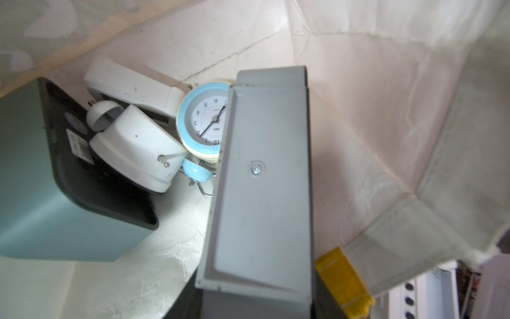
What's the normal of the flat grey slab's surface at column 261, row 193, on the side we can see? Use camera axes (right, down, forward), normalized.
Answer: (-0.13, -0.40, -0.91)
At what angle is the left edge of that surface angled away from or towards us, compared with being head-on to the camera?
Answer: away by 5 deg
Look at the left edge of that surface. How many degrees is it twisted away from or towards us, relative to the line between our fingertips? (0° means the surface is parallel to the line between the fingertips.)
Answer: away by 8 deg
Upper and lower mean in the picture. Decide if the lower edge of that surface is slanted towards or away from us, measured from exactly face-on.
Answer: towards
